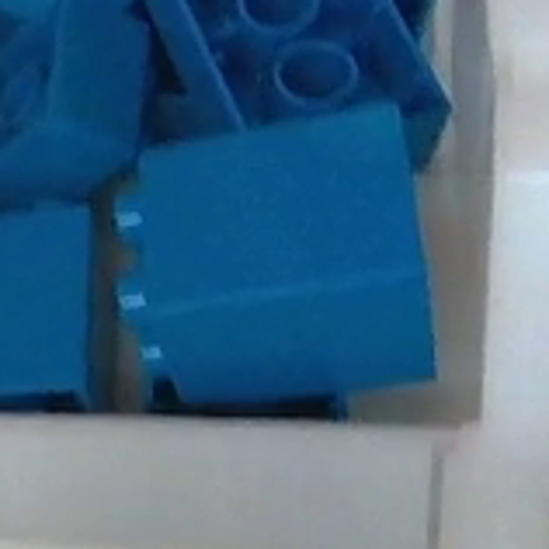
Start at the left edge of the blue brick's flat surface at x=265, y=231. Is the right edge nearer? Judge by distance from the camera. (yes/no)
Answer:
Yes
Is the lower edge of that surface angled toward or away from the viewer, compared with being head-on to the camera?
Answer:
Toward
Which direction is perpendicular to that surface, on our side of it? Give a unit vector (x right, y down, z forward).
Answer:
x=-0.16, y=-0.50, z=-0.85
